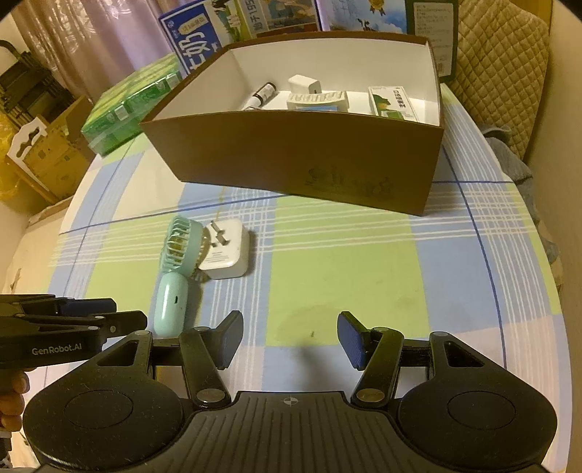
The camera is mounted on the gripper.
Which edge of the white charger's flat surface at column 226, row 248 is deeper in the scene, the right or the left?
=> left
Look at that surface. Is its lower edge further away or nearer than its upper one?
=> nearer
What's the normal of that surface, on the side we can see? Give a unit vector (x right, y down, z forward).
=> x=-0.18, y=-0.51, z=-0.84
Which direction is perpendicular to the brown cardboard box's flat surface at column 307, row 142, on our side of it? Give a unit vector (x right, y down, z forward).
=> x=-0.34, y=0.84, z=-0.42
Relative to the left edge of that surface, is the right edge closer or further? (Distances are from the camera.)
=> closer
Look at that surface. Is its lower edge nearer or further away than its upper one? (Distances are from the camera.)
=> further away
